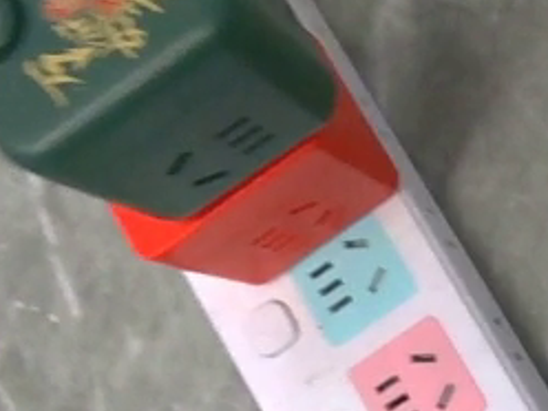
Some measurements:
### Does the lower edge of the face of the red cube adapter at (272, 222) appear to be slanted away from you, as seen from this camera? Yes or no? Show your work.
Normal (right, down, forward): (0.44, 0.80, -0.40)
Result: Yes.

